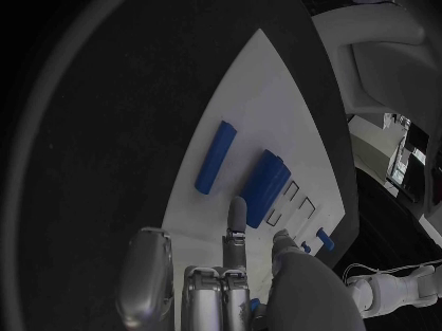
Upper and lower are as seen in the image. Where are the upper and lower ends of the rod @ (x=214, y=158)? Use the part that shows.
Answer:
(x=230, y=124) and (x=200, y=192)
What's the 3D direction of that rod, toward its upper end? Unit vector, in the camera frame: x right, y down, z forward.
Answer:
x=0.47, y=-0.87, z=-0.15
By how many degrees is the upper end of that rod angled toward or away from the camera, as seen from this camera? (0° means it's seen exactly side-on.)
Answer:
toward by 8 deg
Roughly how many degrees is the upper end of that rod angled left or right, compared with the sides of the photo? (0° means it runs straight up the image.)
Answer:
right by 23 deg
